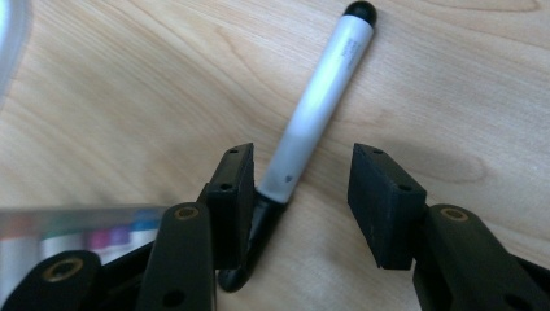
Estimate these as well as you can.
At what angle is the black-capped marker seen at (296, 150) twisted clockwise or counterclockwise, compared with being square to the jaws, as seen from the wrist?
Clockwise by 25 deg.
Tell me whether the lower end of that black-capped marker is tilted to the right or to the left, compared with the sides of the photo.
To the left.
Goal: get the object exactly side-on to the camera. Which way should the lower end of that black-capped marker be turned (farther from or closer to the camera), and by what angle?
Turn it closer to the camera by 2 deg.
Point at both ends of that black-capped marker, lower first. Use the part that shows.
(230, 293) and (365, 1)
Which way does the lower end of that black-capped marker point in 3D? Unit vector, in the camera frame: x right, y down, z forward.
x=-0.41, y=0.91, z=0.07
